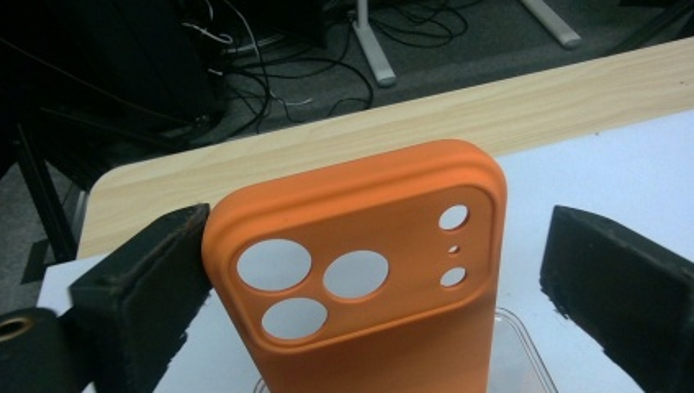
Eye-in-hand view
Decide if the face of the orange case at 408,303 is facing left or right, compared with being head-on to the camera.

Right

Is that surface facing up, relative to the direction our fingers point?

Nope

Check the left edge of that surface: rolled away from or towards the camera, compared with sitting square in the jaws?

Towards

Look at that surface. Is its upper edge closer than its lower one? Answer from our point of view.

Yep

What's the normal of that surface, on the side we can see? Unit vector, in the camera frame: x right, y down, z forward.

[0.18, 0.50, -0.85]

